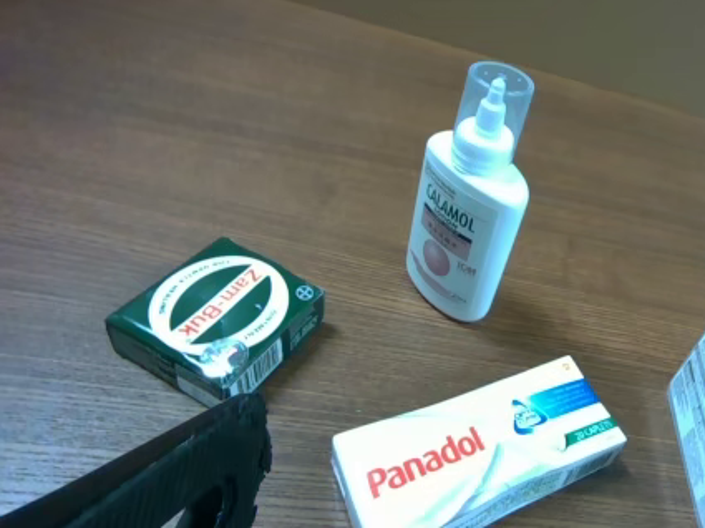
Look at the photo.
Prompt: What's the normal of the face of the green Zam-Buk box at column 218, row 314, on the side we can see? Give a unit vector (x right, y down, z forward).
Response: x=0.04, y=-0.66, z=-0.75

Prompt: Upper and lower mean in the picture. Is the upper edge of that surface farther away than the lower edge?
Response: Yes.

